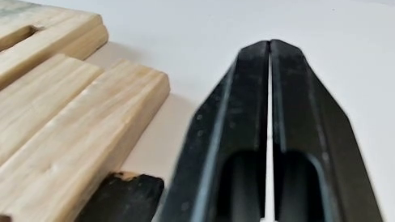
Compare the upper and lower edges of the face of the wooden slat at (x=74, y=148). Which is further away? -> upper
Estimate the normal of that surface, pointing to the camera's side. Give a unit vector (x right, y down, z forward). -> x=0.01, y=-0.68, z=-0.73
